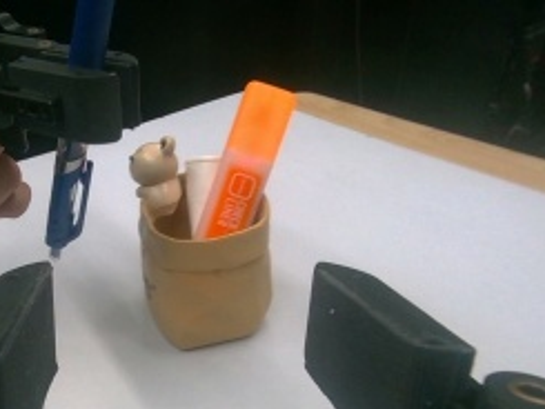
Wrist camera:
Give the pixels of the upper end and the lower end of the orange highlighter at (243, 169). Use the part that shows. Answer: (274, 87) and (214, 246)
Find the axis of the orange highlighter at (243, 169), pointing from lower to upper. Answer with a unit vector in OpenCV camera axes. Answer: [0.34, -0.93, 0.11]
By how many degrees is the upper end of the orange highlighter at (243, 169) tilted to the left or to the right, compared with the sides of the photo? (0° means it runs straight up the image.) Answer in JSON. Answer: {"direction": "right", "degrees": 21}
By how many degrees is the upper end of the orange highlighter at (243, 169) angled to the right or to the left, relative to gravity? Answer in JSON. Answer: {"direction": "right", "degrees": 23}
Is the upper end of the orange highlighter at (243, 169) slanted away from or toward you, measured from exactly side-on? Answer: Away.
